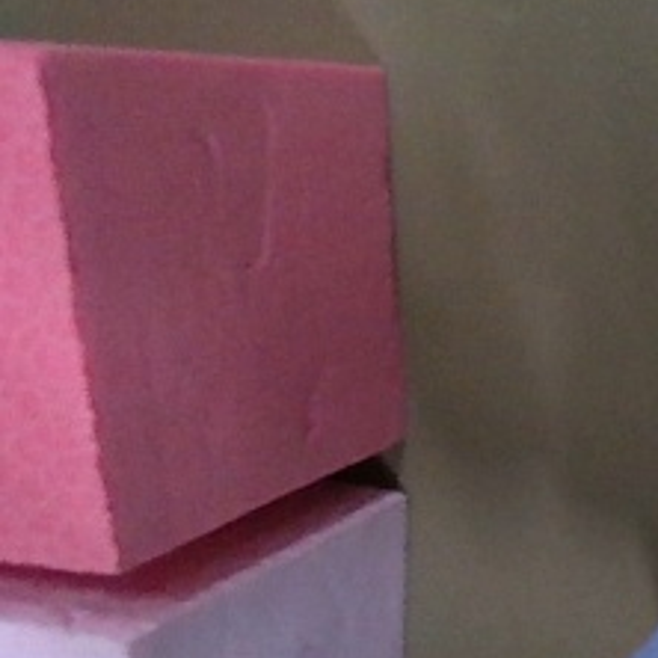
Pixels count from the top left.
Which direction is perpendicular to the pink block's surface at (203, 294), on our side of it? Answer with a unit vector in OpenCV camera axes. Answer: x=0.81, y=0.07, z=-0.58
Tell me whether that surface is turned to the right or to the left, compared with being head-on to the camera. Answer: to the right
